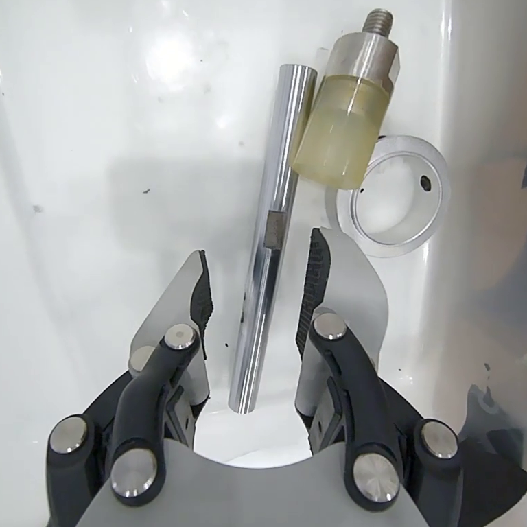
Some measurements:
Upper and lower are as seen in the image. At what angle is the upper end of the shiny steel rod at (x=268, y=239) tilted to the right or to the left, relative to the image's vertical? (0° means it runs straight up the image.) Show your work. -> Ends: upper (x=296, y=64); lower (x=238, y=412)
Result: Right by 10 deg.
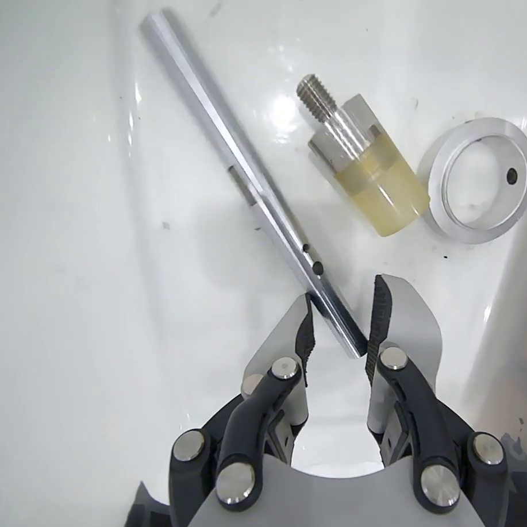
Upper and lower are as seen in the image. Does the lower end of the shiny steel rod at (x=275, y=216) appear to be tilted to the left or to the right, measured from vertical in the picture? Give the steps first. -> Ends: lower (x=360, y=356); upper (x=151, y=14)
Result: Right.
